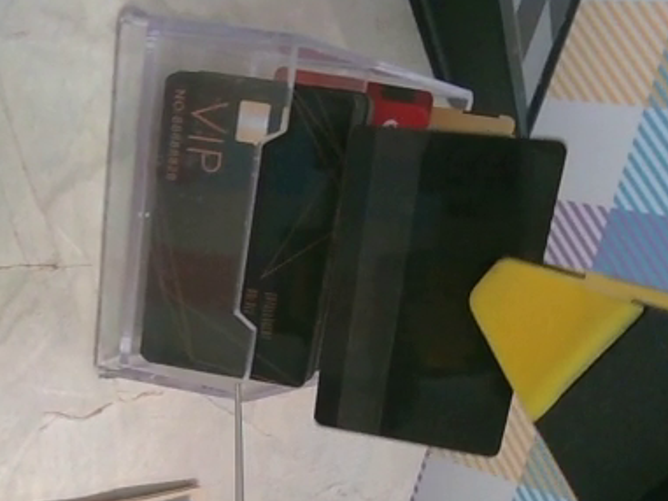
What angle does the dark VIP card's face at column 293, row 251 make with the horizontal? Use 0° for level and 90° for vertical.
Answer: 63 degrees
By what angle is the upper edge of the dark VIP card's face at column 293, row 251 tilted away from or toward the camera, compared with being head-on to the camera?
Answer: Toward the camera by 4 degrees
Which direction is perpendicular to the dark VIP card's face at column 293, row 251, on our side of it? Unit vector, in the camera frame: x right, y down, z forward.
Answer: (0.02, 0.07, -1.00)
